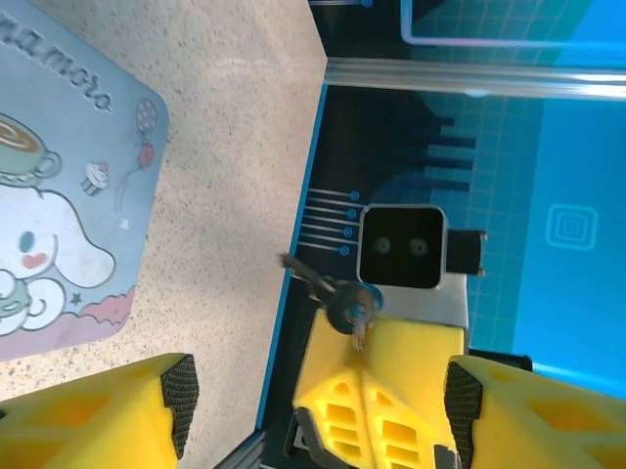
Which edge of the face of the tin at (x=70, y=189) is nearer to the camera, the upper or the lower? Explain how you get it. Normal (right, down, forward): (0.95, 0.16, -0.25)
Result: Upper
